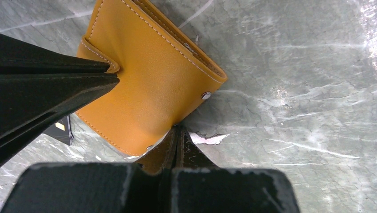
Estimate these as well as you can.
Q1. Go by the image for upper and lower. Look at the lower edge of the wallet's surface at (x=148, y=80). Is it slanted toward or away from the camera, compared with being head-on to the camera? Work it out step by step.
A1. Normal (right, down, forward): (-0.27, 0.49, -0.83)
Result: Away from the camera.

